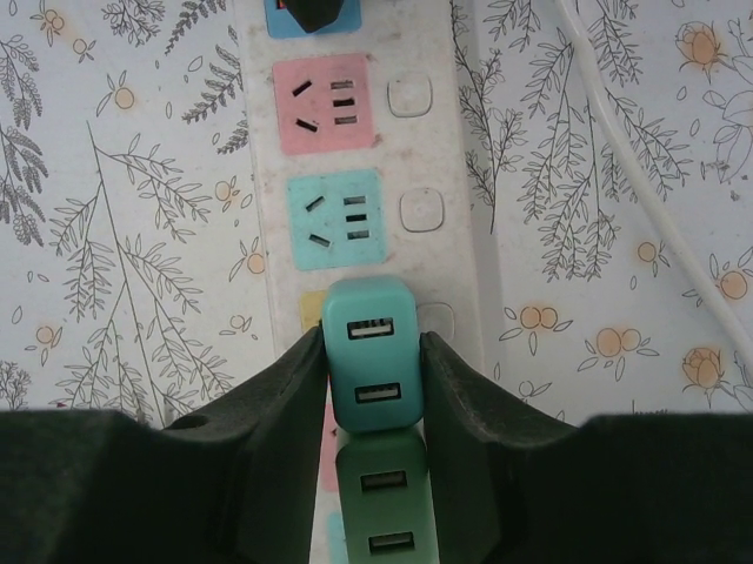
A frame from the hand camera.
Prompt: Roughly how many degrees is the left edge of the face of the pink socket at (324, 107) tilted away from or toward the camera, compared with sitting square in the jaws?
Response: toward the camera by 1°

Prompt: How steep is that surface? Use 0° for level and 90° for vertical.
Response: 0°

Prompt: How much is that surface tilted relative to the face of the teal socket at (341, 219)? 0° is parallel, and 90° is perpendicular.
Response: 0°

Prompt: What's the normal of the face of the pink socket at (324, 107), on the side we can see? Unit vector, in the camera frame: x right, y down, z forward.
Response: [0.01, 0.05, -1.00]

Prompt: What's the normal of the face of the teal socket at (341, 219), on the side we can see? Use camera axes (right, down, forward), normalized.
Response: [0.01, 0.06, -1.00]

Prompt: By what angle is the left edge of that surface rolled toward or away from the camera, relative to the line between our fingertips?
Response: toward the camera by 1°

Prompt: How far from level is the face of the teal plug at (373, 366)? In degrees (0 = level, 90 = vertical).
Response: 4°

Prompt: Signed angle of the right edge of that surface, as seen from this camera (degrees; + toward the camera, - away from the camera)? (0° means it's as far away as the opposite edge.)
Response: -4

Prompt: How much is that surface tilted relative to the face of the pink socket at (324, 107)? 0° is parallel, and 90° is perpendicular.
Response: 4°

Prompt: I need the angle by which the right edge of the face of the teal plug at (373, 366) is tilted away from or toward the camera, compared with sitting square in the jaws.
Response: away from the camera by 5°

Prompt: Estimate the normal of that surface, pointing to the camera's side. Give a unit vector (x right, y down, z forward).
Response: [0.08, 0.06, -1.00]

